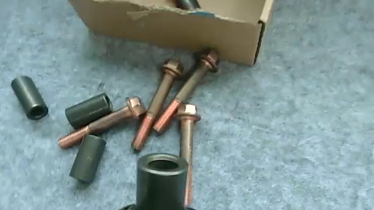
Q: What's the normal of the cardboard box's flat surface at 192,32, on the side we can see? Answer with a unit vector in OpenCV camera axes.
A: x=-0.29, y=0.90, z=-0.32
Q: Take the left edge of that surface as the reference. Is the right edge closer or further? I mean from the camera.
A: Closer
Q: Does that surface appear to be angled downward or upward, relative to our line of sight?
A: Downward
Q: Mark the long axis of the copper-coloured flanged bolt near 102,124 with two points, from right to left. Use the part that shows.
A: 143,104 and 58,145
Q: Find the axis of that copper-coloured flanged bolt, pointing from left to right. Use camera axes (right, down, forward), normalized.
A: x=0.91, y=-0.42, z=-0.03
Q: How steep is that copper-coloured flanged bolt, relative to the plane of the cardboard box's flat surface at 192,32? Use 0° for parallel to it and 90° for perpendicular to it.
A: 39 degrees
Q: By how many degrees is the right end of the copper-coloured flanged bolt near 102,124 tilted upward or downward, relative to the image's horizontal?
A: Upward by 26 degrees
